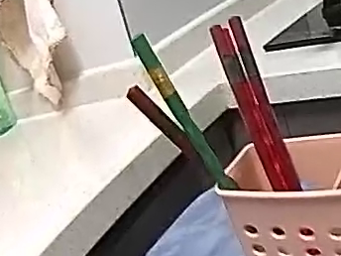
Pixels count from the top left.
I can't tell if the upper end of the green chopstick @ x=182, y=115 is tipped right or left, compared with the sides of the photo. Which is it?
left
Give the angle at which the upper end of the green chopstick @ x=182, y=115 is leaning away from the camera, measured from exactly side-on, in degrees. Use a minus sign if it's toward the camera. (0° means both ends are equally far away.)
-8
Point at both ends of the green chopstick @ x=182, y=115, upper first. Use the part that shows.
x=135, y=35 and x=231, y=193
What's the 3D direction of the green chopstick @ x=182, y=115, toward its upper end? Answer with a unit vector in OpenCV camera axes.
x=-0.55, y=-0.82, z=-0.14
